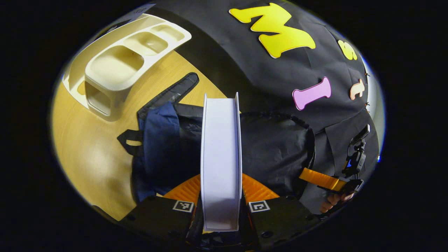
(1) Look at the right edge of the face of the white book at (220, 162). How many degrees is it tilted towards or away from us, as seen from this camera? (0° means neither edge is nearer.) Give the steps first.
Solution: Normal (right, down, forward): [0.02, -0.36, -0.93]
Result: 0°
